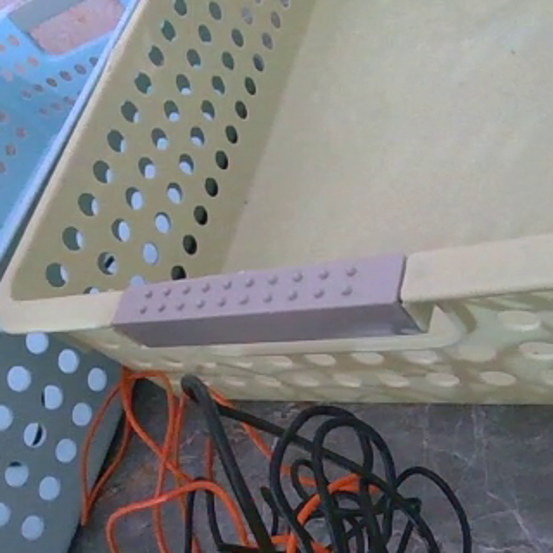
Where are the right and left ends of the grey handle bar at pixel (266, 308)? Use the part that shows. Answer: (418, 295) and (113, 321)
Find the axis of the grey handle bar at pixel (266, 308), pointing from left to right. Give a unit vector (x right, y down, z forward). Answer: (0.80, -0.09, -0.60)
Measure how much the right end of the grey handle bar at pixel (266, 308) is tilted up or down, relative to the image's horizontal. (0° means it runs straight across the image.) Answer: 5° up.
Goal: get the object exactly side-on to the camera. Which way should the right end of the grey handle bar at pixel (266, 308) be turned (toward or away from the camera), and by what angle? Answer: Turn it 40° away from the camera.
